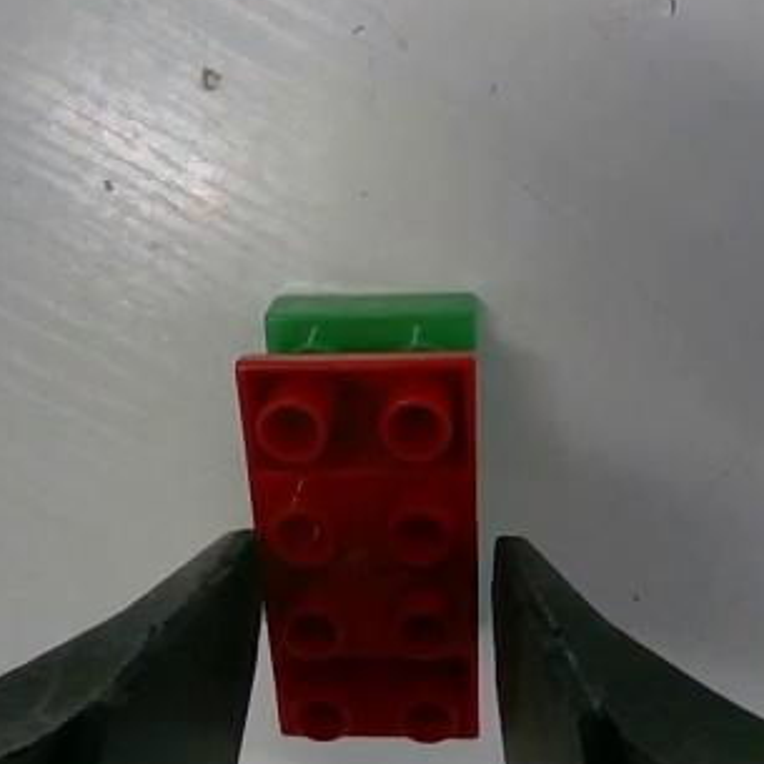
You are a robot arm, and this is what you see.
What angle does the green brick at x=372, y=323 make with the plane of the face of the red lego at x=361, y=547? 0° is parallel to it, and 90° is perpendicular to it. 1°.
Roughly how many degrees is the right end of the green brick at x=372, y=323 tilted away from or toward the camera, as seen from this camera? Toward by 3°.
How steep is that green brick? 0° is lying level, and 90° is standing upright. 4°.
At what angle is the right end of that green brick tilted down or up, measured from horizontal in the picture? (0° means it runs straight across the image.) Up by 3°.
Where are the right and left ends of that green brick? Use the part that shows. x=477, y=319 and x=265, y=328
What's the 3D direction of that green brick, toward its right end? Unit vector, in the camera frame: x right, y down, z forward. x=1.00, y=-0.04, z=-0.05
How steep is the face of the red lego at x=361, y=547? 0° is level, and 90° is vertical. 2°.
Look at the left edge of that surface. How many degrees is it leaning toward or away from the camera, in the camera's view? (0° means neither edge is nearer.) Away by 5°.
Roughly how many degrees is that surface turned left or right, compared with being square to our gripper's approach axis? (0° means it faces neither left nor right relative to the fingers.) Left by 1°.
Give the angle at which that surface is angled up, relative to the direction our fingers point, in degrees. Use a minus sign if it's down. 26
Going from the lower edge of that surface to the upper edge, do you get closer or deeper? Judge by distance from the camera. Closer.
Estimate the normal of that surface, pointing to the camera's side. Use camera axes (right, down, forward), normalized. x=-0.06, y=0.37, z=-0.93
